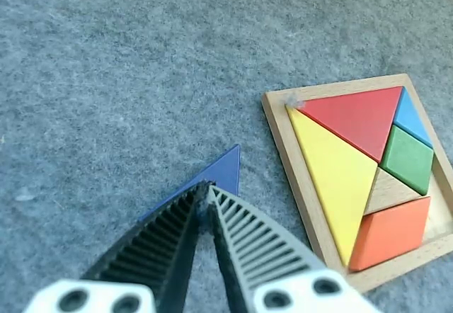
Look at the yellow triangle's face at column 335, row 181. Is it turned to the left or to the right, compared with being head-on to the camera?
to the right
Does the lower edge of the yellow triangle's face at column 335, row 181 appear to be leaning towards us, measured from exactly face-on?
yes
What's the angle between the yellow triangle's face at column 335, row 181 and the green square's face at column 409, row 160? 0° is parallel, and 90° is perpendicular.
2°
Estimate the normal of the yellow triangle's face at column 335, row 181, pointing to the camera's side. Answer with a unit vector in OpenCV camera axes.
[0.27, -0.27, -0.92]
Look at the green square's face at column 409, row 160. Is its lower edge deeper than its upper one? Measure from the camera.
no
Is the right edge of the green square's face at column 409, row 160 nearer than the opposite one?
no
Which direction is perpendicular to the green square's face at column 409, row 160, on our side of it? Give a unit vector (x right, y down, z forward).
[0.30, -0.28, -0.91]
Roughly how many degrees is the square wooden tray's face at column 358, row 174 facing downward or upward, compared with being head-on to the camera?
16° upward
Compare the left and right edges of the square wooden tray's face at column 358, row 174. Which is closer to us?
the left edge
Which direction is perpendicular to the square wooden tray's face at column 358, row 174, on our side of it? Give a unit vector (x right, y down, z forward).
[0.26, -0.26, -0.93]
